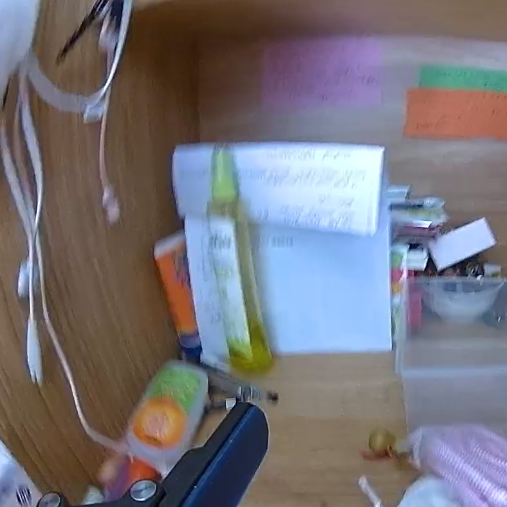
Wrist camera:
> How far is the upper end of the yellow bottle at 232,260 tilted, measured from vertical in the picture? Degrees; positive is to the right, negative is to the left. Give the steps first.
Ends: upper 222,146; lower 253,372
Result: -8
